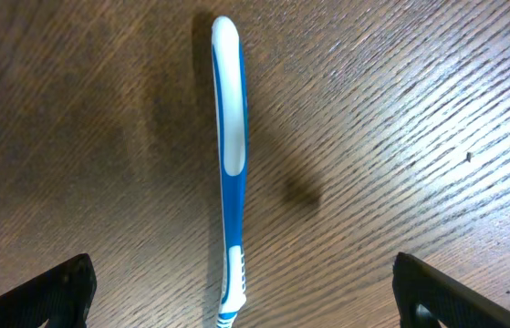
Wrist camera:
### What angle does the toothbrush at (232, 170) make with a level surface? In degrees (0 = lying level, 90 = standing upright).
1 degree

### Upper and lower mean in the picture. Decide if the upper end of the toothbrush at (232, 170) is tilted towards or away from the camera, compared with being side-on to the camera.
towards

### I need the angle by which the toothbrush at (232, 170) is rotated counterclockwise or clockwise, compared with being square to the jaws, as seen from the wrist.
counterclockwise by 1 degree

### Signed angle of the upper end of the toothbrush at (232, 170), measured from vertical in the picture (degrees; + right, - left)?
-1

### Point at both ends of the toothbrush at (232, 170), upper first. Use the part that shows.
(229, 16) and (235, 327)

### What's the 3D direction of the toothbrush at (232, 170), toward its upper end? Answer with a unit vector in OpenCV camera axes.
[0.01, -0.92, -0.40]

